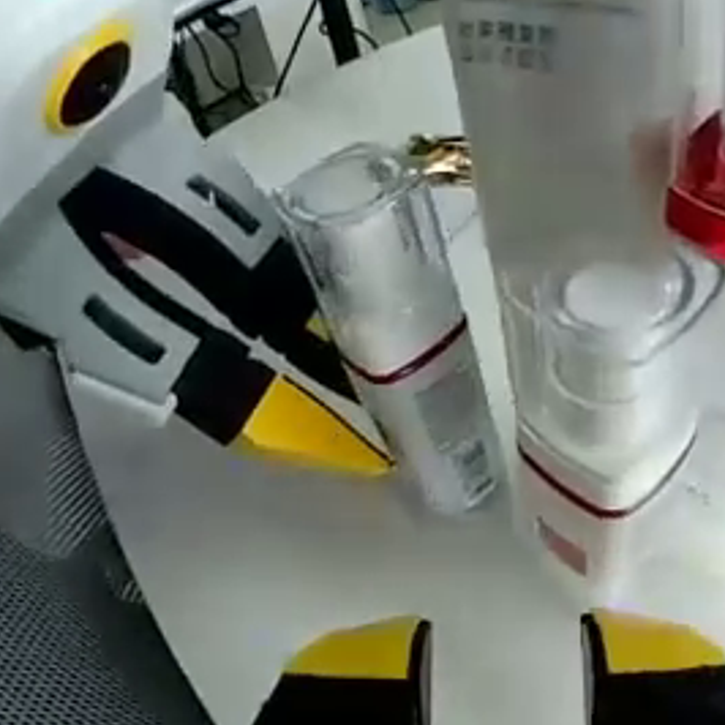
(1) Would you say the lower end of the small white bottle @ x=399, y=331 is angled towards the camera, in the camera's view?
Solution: no
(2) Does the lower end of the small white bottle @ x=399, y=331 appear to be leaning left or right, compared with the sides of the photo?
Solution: right
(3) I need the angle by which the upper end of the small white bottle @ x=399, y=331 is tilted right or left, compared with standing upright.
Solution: right by 1°
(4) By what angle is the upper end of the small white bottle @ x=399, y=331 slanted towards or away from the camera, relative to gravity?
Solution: away from the camera by 6°
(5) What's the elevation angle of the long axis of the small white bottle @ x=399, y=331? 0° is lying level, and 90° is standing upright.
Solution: 84°
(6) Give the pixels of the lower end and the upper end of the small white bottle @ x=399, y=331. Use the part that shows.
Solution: x=466, y=509 and x=338, y=150
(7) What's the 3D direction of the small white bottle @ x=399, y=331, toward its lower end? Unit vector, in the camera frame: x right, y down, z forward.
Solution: (0.31, 0.71, 0.63)
